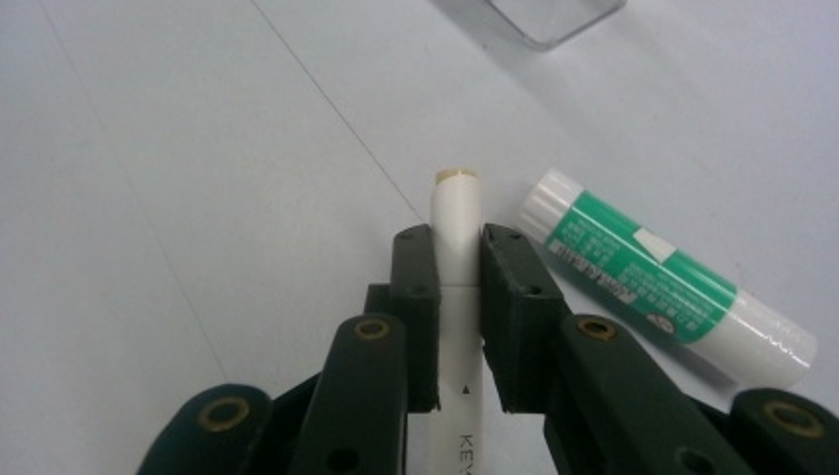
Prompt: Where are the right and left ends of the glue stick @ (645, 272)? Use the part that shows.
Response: (797, 377) and (530, 192)

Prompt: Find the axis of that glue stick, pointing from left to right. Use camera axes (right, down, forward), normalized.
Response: x=0.77, y=0.60, z=-0.24

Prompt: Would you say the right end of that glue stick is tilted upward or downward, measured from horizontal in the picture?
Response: down

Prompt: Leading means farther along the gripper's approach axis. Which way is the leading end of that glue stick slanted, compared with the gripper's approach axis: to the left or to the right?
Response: left

